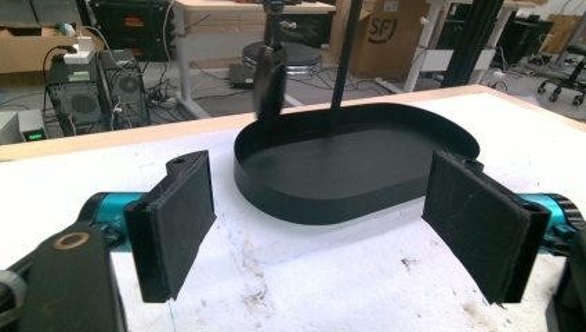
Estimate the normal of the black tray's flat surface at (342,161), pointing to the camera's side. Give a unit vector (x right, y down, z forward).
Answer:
(0.11, -0.80, -0.59)
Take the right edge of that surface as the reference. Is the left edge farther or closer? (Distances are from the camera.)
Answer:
closer
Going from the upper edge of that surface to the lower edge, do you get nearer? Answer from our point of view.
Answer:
yep
